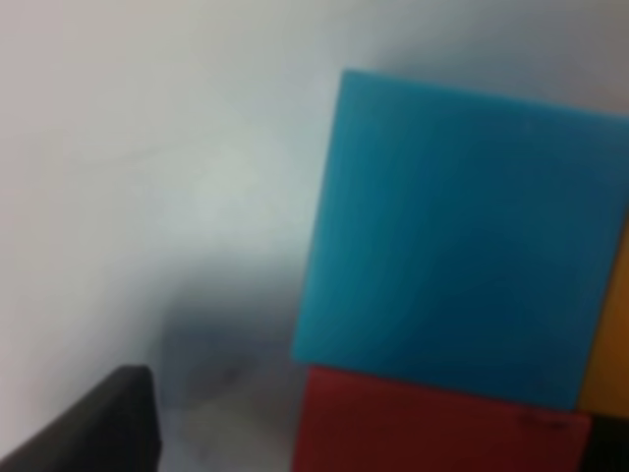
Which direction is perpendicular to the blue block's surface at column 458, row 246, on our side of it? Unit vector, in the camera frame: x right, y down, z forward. [-0.09, 0.12, -0.99]
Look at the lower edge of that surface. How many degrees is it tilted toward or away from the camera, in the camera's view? 8 deg away
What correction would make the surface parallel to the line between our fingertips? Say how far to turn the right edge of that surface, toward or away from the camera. turn it 6 deg away from the camera
